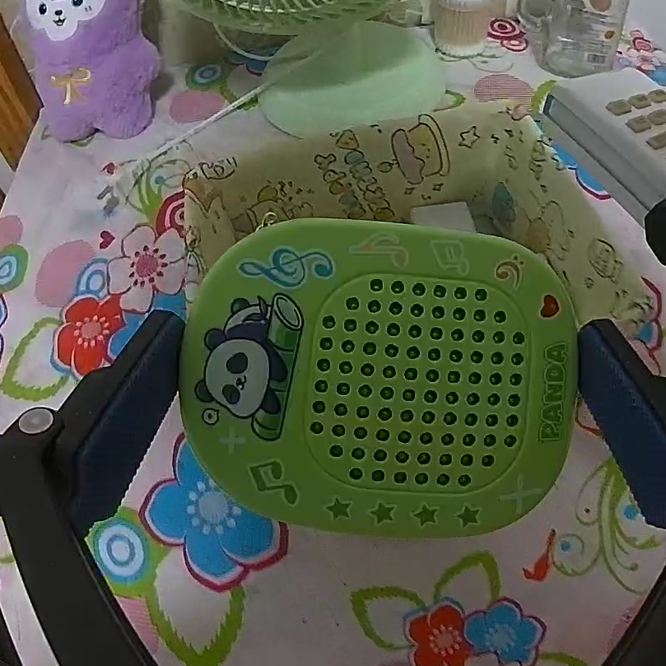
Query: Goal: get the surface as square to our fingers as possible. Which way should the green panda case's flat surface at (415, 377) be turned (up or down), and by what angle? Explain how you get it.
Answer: Normal (right, down, forward): x=-0.05, y=-0.05, z=-1.00
Fingers: x=0.07, y=-0.54, z=0.84
Result: Turn it down by 36°.
